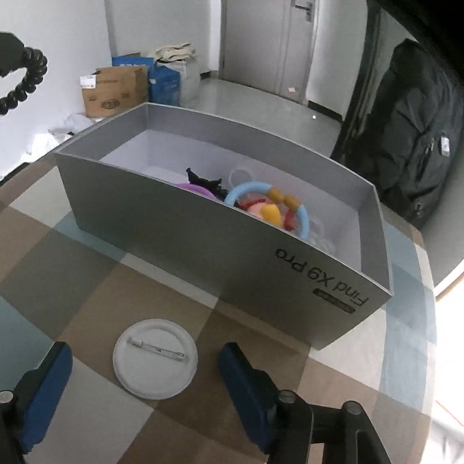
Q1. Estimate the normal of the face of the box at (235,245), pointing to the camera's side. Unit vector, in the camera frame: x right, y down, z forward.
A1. [-0.35, 0.60, -0.72]

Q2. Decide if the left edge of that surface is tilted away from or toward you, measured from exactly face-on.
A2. Away from me.

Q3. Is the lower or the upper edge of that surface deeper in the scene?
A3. The lower edge.

